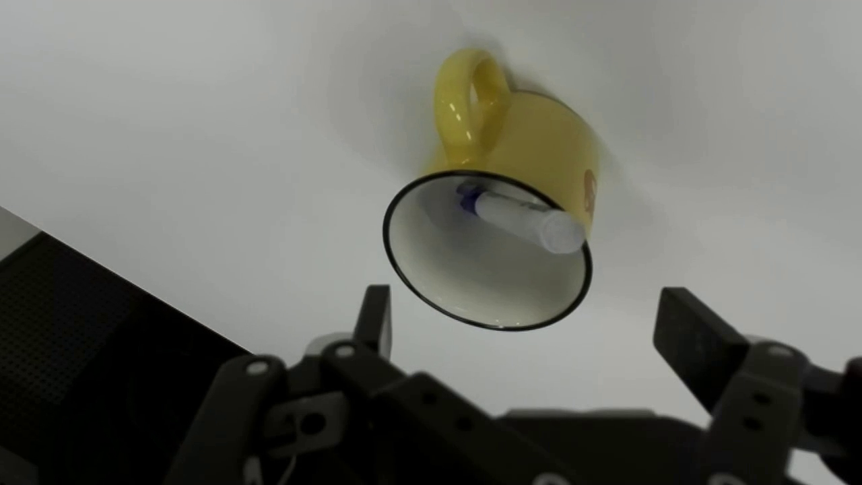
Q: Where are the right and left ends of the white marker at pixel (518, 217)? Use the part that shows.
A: (583, 243) and (456, 193)
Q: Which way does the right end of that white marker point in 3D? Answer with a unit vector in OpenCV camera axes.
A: x=0.19, y=0.19, z=-0.96
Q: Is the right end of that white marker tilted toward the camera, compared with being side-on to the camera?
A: yes
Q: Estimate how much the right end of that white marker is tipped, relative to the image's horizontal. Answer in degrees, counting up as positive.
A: -22
